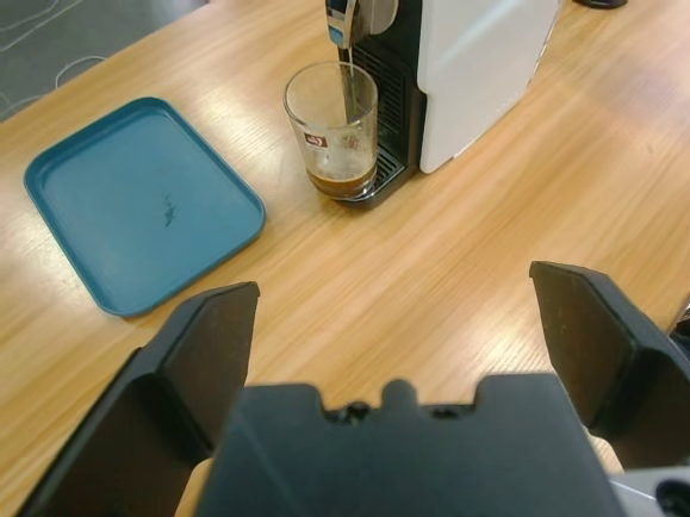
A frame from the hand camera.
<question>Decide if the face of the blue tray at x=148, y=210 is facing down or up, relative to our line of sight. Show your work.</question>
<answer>Normal (right, down, forward): (-0.09, -0.48, -0.87)
Result: up</answer>
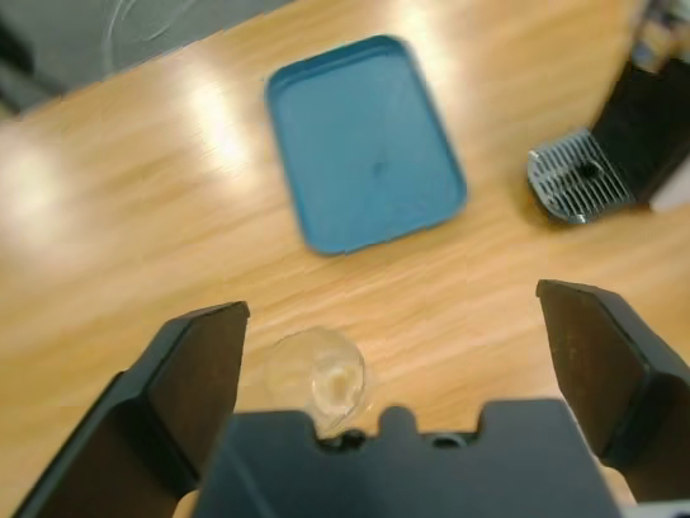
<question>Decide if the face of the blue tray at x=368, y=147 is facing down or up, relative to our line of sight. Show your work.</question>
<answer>Normal (right, down, forward): (-0.23, -0.39, -0.89)
Result: up</answer>
